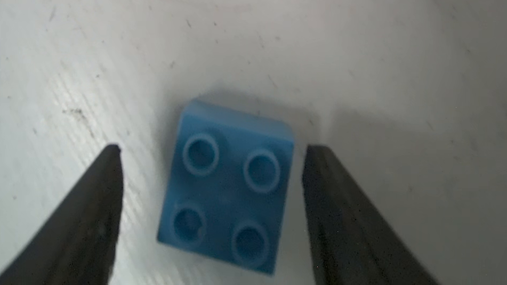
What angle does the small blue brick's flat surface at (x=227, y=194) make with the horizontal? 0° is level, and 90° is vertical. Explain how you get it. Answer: Normal (right, down, forward): [0.09, 0.25, -0.96]
Up: [0.05, 0.26, -0.97]
Result: 3 degrees.
